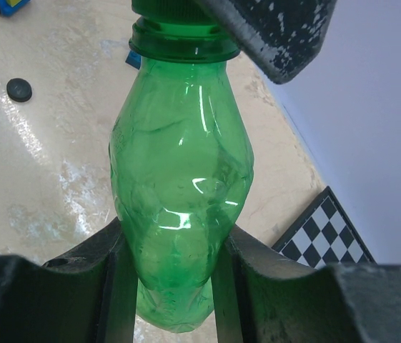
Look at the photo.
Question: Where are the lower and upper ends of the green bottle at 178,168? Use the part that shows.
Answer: 172,331 and 184,0

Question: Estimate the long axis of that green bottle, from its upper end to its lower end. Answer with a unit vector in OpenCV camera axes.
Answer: (-0.06, 0.95, 0.32)

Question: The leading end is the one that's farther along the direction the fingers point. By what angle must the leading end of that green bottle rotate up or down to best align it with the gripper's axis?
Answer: Turn it down by 59°

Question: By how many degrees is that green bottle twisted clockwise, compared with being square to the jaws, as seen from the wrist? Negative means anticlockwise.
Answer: 2

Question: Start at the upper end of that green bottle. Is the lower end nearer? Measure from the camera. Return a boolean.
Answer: False

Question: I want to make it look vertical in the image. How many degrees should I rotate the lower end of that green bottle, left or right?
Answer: Turn it right by 2°

